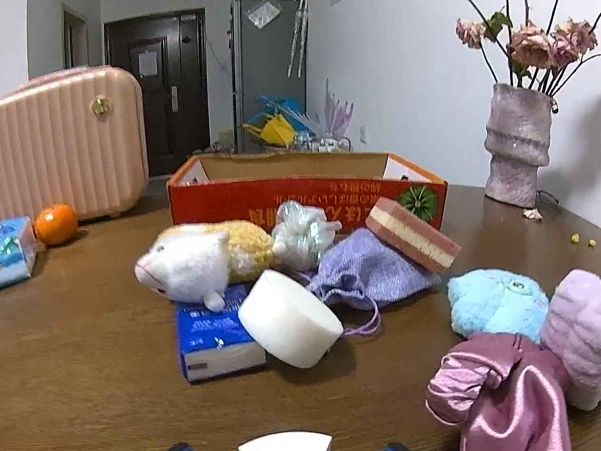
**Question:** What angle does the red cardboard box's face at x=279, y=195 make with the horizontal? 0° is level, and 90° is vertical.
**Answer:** 89°

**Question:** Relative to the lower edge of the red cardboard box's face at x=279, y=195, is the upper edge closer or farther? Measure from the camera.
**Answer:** closer

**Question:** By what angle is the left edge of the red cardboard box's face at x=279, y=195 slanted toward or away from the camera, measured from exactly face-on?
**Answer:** 3° toward the camera

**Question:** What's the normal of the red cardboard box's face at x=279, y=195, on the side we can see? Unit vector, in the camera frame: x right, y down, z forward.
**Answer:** [0.10, 0.33, -0.94]

